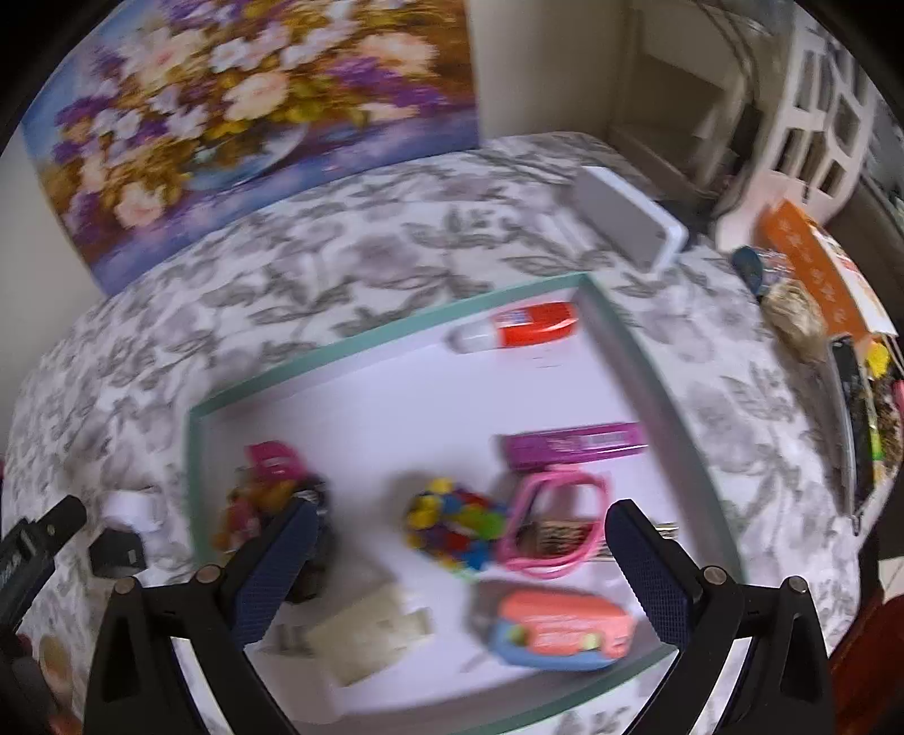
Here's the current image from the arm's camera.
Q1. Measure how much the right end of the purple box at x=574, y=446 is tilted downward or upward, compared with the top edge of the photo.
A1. up by 9 deg

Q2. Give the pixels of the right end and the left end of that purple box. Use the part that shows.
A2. x=645, y=434 and x=503, y=456

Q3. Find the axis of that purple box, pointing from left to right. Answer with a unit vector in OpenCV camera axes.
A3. x=0.99, y=-0.11, z=-0.01

